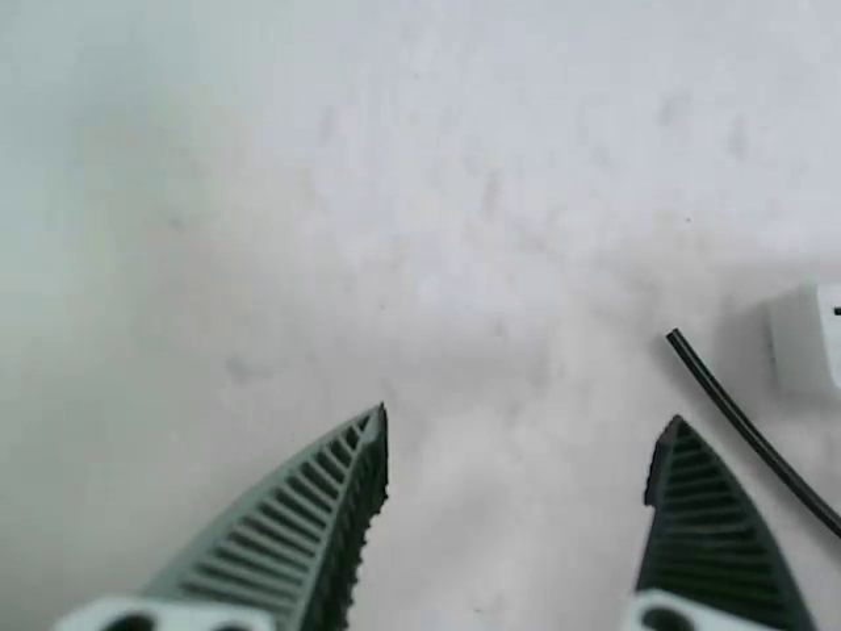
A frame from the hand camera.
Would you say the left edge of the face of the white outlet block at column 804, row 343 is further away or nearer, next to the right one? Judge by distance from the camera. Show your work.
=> Normal (right, down, forward): x=-0.86, y=-0.06, z=-0.51
Result: further away
